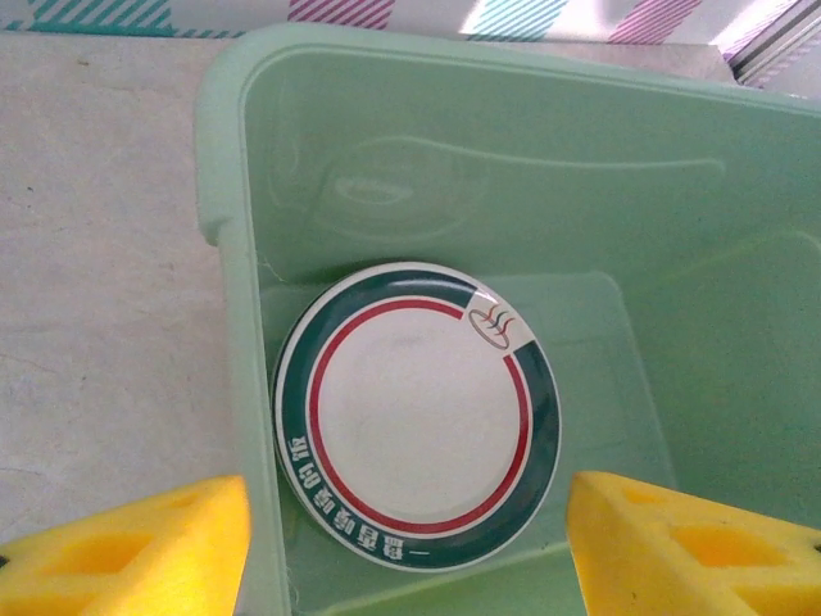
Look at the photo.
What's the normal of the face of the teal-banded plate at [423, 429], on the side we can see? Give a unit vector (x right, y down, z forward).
x=0.34, y=-0.32, z=-0.88

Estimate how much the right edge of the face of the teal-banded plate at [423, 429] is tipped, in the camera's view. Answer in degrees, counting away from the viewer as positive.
22

